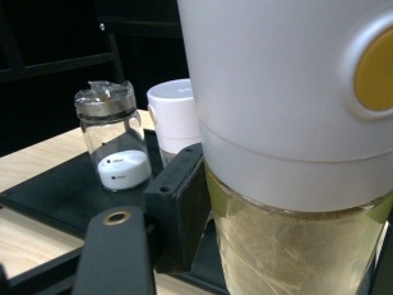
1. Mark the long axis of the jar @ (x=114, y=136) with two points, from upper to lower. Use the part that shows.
(x=100, y=81) and (x=129, y=188)
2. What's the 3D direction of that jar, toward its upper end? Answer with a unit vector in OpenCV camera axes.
(-0.12, -0.90, -0.42)
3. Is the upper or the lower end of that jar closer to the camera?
The upper end.
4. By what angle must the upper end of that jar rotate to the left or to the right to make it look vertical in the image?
Turn it 15 degrees to the right.
